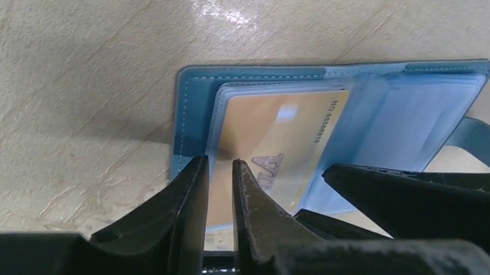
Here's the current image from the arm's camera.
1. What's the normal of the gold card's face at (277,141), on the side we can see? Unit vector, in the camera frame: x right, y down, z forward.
(0.28, 0.69, -0.67)
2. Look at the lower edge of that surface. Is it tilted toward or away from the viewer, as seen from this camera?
Away from the viewer
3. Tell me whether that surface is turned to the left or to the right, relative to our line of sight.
To the right
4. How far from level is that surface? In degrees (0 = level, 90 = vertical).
2°
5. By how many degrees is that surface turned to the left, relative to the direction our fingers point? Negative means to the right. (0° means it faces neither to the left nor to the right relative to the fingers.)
-15
